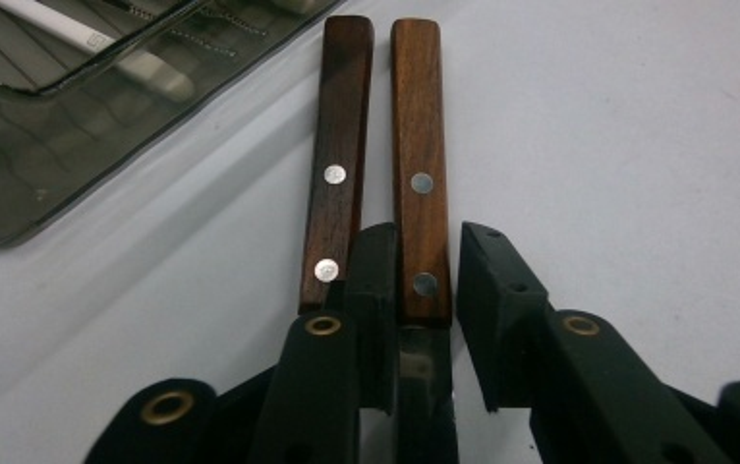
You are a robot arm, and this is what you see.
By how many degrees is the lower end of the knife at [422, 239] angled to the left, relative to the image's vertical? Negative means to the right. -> -2
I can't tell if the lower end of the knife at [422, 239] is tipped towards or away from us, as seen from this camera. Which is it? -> towards us
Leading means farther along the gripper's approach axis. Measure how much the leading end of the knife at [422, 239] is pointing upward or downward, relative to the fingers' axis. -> 54 degrees upward
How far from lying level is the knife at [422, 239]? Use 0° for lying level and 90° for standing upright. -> 3 degrees
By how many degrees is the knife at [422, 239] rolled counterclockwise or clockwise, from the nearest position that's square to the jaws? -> 1 degree counterclockwise
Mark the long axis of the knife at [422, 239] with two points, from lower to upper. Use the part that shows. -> [430, 463] and [413, 19]
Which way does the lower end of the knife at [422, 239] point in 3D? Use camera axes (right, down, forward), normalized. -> (0.00, 0.95, -0.32)
